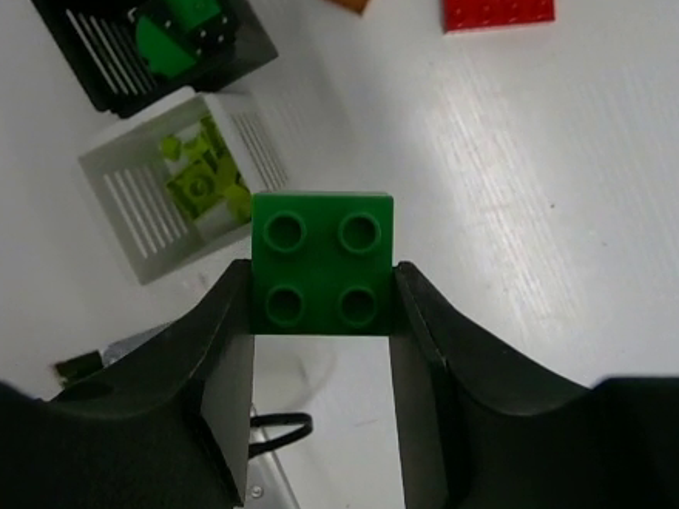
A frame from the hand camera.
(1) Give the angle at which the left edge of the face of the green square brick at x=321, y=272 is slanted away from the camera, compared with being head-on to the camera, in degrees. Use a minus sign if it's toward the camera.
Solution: 3
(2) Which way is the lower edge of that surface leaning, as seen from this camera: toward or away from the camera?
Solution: Away.
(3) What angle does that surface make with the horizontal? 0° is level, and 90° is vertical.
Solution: 8 degrees.
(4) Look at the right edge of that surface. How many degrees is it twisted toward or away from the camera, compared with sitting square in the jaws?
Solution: Toward by 3 degrees.
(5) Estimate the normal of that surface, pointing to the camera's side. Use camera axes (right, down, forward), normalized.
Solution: x=-0.03, y=0.12, z=-0.99
